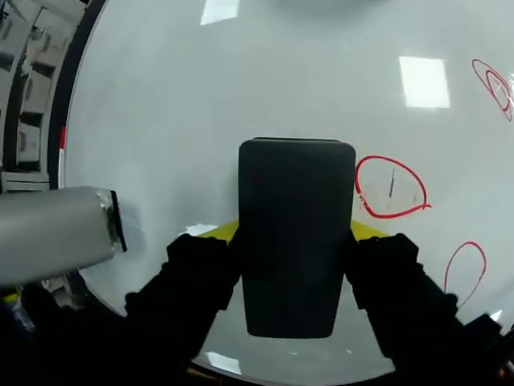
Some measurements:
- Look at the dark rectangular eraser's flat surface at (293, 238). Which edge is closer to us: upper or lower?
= Upper
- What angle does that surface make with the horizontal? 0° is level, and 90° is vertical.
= 9 degrees
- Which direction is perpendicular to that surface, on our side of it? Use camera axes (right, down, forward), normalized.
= x=-0.17, y=0.19, z=-0.97
